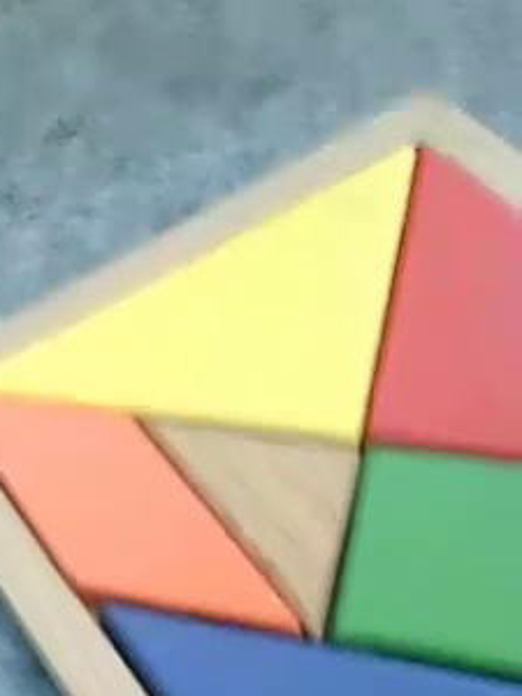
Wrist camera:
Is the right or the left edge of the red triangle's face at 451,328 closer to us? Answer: Left.
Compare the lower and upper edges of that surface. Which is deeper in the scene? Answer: Upper.
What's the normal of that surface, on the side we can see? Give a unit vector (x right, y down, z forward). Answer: x=0.07, y=-0.61, z=-0.79
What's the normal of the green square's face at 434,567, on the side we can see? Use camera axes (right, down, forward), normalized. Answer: x=0.07, y=-0.62, z=-0.78
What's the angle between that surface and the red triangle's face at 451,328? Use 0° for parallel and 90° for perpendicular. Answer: 1 degree.
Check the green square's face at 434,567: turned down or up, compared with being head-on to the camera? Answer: Up.
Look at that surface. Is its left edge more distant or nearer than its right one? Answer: Nearer.
